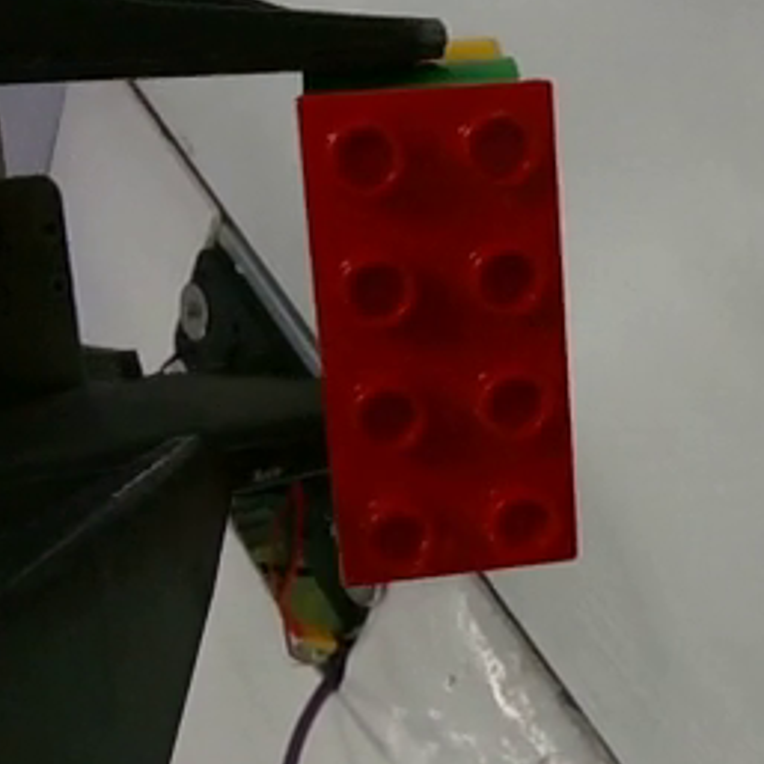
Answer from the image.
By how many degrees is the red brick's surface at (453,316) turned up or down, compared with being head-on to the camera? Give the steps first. Normal (right, down, forward): x=-0.05, y=0.27, z=-0.96
Result: 13 degrees down
